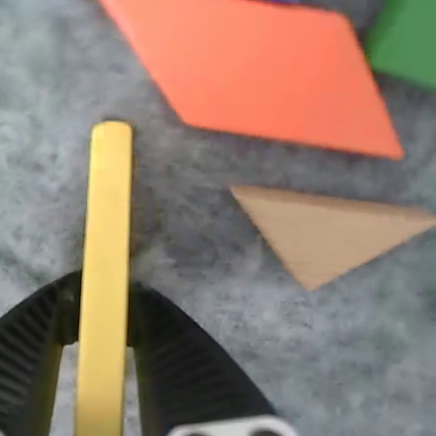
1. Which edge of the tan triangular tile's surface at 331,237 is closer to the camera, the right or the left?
The left edge
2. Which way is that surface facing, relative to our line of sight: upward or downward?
Downward
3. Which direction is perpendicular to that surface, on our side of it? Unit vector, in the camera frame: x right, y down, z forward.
x=0.13, y=0.46, z=-0.88
